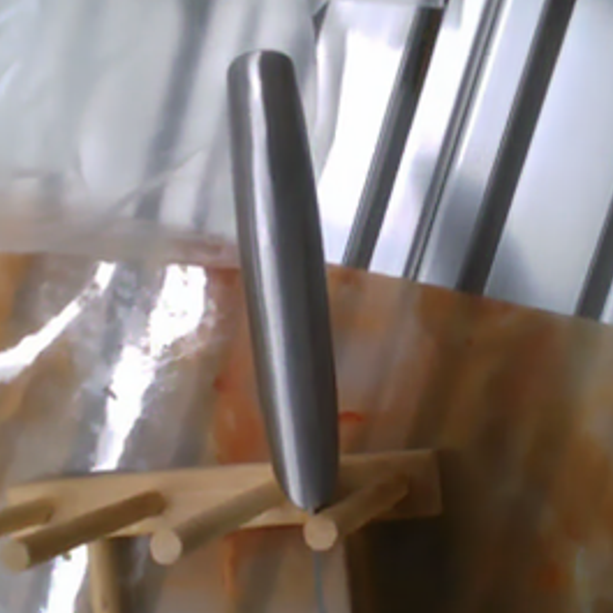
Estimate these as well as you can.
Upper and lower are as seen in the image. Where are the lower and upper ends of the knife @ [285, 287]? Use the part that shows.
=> [309, 512] and [260, 51]
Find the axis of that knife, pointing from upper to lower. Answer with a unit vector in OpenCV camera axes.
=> [0.10, 0.99, -0.02]
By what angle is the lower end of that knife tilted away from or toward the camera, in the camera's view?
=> 2 degrees toward the camera
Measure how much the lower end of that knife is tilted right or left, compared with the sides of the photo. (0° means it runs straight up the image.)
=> 6 degrees right
